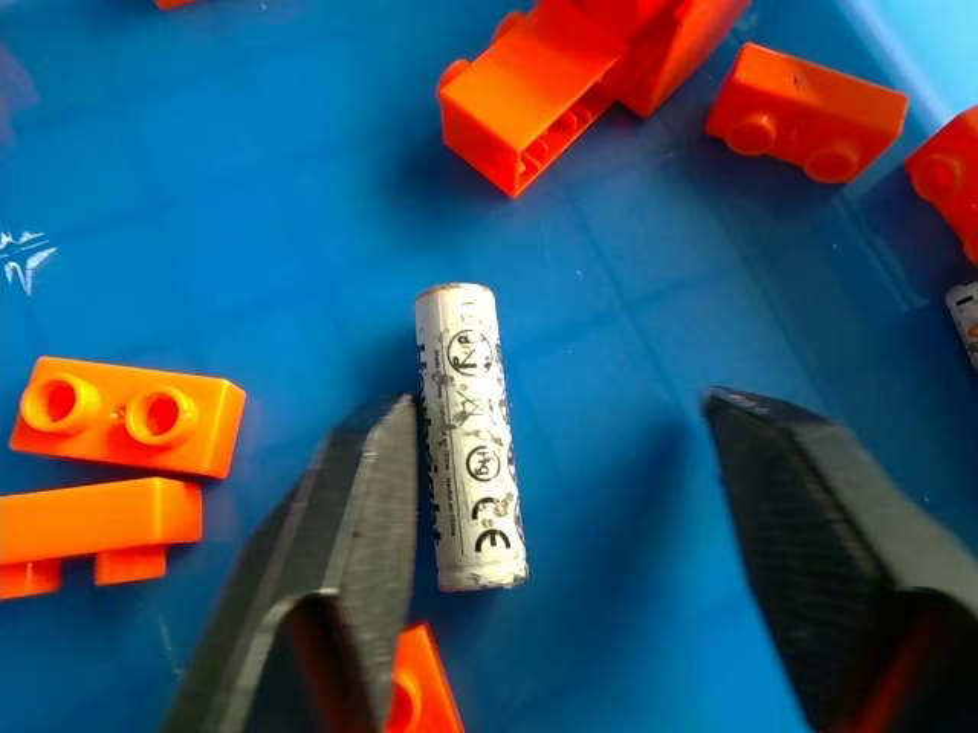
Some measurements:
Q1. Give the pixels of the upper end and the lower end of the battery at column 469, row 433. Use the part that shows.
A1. column 453, row 283 and column 486, row 589

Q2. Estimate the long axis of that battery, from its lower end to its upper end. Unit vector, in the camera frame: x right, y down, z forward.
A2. x=-0.11, y=-0.97, z=0.20

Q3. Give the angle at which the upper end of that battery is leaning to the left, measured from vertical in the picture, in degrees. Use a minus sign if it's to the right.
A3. 6

